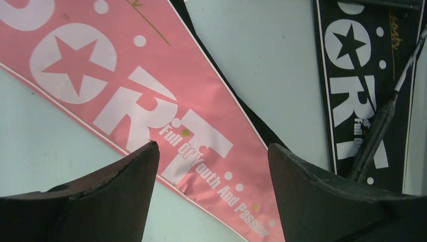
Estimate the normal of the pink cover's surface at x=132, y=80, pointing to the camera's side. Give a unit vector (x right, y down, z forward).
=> [0.20, 0.03, -0.98]
